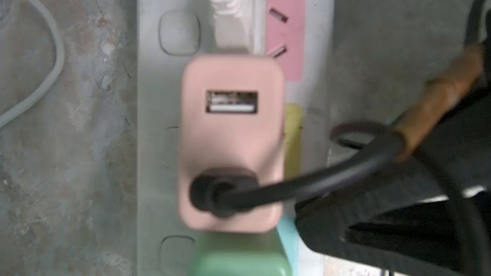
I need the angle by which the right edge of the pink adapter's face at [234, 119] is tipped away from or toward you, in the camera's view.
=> Toward by 2°
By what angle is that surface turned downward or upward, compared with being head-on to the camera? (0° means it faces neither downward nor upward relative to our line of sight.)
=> Up by 4°
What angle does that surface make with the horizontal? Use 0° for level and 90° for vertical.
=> 2°
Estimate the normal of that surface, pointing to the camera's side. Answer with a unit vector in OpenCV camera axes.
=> x=0.01, y=0.00, z=-1.00
